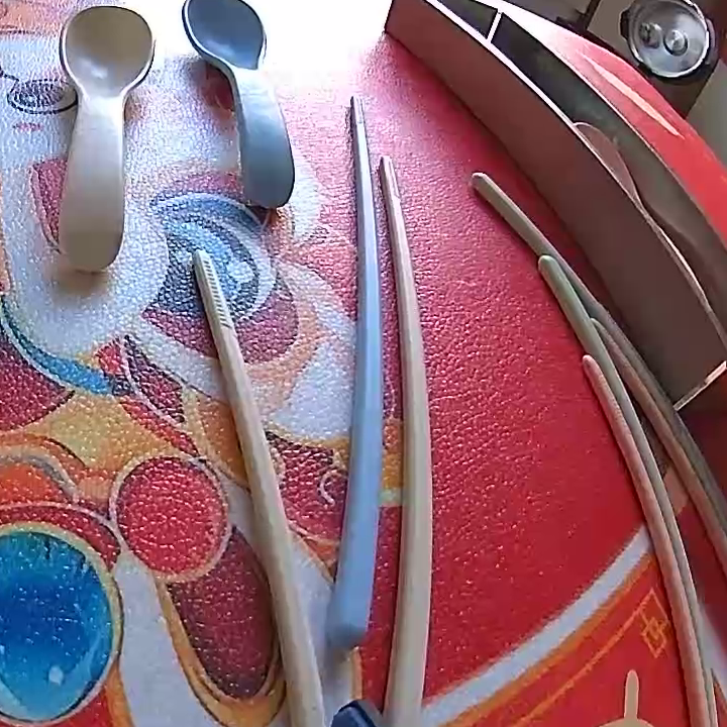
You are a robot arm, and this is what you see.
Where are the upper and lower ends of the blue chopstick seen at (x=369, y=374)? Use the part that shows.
(x=354, y=98) and (x=343, y=652)
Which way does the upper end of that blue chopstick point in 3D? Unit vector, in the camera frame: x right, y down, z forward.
(0.04, -0.76, 0.65)
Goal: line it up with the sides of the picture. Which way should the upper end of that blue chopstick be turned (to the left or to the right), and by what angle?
turn it to the left by 1 degree
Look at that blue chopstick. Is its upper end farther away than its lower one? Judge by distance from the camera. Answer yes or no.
yes
